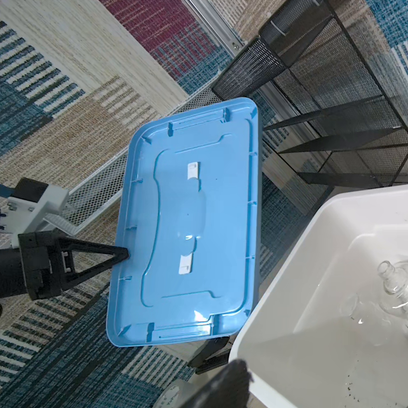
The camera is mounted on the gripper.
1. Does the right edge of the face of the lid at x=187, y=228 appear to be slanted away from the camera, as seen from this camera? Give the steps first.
Normal (right, down, forward): [-0.68, -0.29, -0.67]
Result: No
